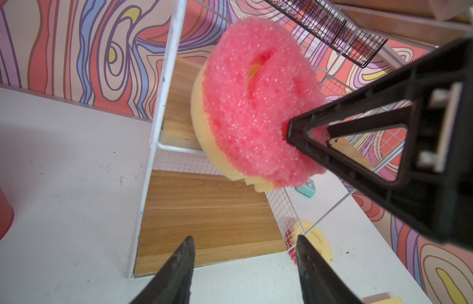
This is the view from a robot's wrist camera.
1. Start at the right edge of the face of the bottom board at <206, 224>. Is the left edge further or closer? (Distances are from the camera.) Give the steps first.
Normal (right, down, forward): (0.39, -0.73, -0.57)
Result: closer
